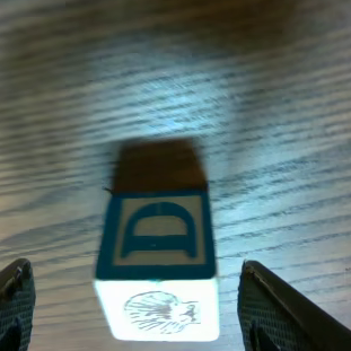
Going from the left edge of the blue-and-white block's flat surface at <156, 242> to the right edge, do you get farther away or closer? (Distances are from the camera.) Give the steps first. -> Normal (right, down, forward): x=-0.09, y=-0.71, z=-0.70
Result: closer
